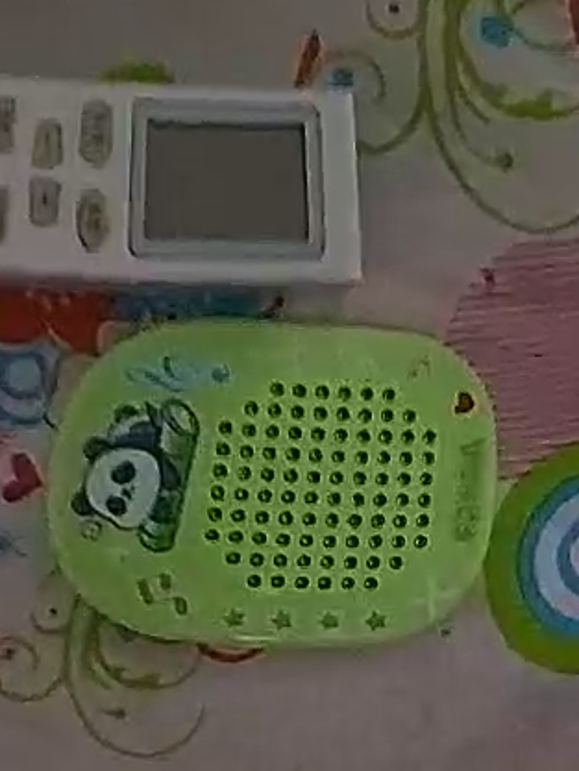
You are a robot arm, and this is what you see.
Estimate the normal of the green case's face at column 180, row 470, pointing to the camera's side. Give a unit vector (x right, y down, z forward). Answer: [0.19, -0.07, -0.98]
